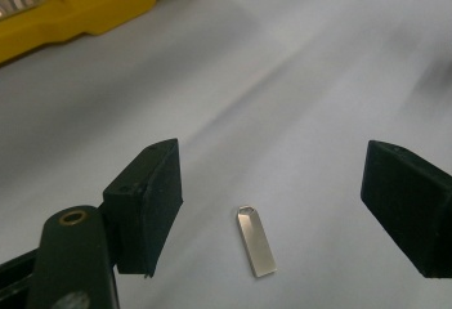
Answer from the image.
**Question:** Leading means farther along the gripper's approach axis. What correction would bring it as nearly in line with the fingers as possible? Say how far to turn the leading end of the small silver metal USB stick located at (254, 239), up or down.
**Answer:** Turn it down by 48 degrees.

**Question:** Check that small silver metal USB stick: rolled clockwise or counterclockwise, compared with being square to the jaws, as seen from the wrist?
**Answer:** Counterclockwise.

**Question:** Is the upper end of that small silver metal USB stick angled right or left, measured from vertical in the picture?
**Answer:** Left.

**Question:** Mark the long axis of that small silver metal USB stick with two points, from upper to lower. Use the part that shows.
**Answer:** (244, 205) and (266, 275)

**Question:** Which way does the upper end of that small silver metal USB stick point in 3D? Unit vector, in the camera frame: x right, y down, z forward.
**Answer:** x=-0.28, y=-0.87, z=0.42

